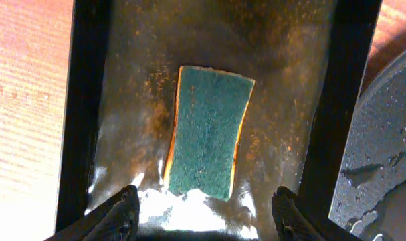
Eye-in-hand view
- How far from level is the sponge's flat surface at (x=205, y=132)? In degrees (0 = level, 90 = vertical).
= 1 degree
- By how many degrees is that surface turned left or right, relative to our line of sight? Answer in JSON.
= {"direction": "right", "degrees": 4}
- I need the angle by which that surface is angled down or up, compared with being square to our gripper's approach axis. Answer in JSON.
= {"direction": "up", "degrees": 18}
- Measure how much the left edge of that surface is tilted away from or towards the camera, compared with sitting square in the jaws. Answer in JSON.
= {"direction": "towards", "degrees": 4}
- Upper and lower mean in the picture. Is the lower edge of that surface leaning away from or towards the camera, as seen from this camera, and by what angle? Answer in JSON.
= {"direction": "away", "degrees": 11}
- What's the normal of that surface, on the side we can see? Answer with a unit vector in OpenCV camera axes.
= (0.06, 0.14, -0.99)
